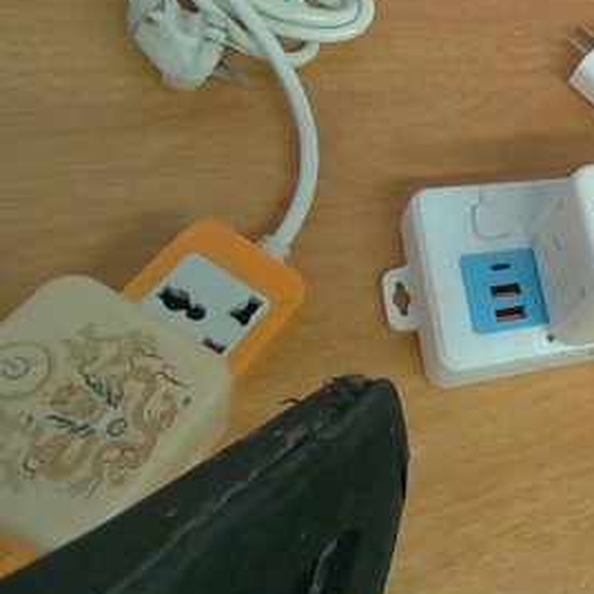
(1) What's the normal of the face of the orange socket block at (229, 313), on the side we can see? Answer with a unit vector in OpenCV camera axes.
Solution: [0.13, -0.36, -0.92]
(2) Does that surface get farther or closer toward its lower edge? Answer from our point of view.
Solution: closer
